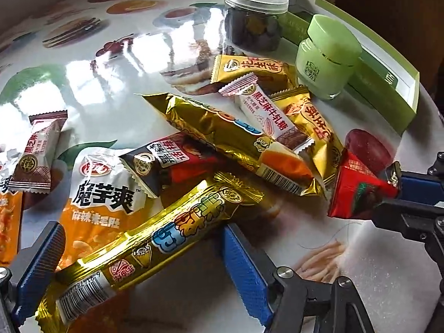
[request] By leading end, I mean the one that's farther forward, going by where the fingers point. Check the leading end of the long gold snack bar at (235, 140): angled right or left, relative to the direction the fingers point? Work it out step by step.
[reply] Ends: left (144, 93); right (321, 194)
Axis, right to left (right, down, forward): (-0.86, -0.50, 0.11)
Fingers: (-0.34, -0.28, 0.90)
Result: left
